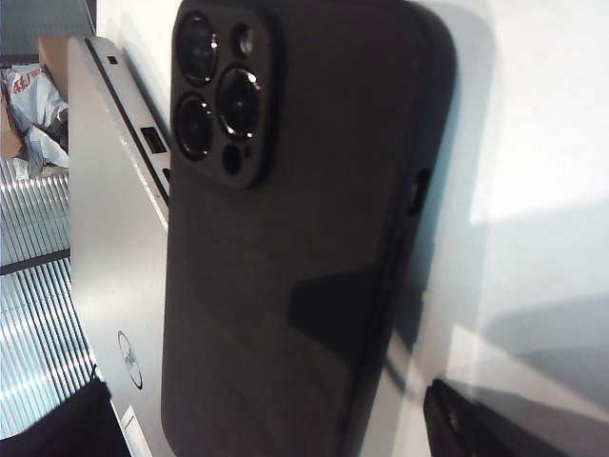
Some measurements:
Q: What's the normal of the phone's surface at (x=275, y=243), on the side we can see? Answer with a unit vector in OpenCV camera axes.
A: x=-0.67, y=0.20, z=-0.71
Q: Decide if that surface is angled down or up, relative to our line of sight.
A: Down.
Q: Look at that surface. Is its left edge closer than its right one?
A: No.
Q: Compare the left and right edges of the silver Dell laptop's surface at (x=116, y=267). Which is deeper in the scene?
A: Left.
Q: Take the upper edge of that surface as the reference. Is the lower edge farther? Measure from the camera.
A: Yes.
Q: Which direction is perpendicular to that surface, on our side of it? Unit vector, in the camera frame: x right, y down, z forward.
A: x=-0.77, y=0.27, z=-0.58
